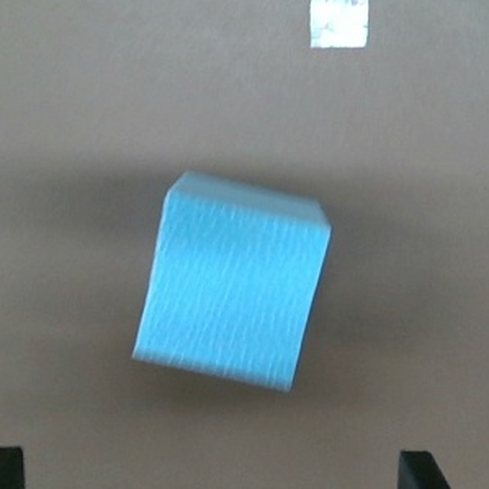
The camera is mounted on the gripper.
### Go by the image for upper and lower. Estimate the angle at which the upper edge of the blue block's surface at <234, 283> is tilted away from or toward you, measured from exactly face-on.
14° toward

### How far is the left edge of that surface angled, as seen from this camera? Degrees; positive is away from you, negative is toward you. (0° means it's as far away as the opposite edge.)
-1

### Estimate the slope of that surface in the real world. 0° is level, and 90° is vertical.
4°

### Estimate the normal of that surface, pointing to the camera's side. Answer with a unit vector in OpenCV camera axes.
x=0.03, y=0.19, z=-0.98

